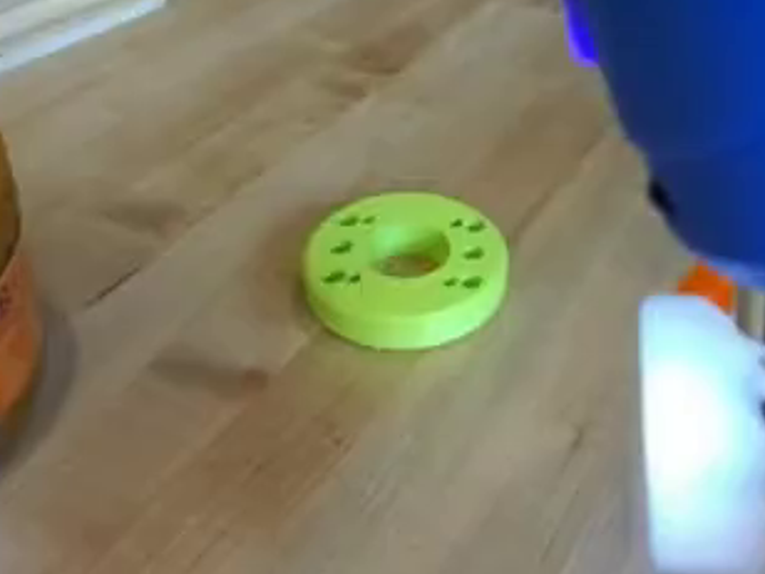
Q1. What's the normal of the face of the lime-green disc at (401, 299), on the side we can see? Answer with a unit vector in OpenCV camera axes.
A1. x=-0.07, y=-0.73, z=-0.67

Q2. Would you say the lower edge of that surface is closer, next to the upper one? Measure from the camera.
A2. Yes

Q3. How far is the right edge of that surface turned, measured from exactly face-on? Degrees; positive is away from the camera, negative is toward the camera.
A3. -5

